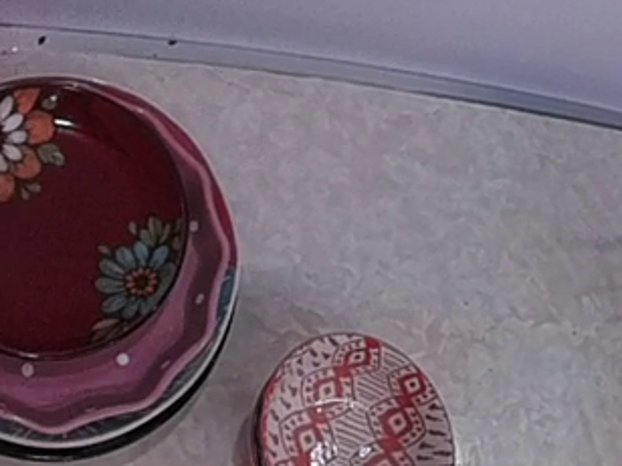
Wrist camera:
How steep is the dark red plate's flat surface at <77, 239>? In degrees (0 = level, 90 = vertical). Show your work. Normal (right, down, forward): x=0.35, y=-0.49, z=-0.80
Up: x=0.37, y=-0.46, z=-0.81
Result: 2°
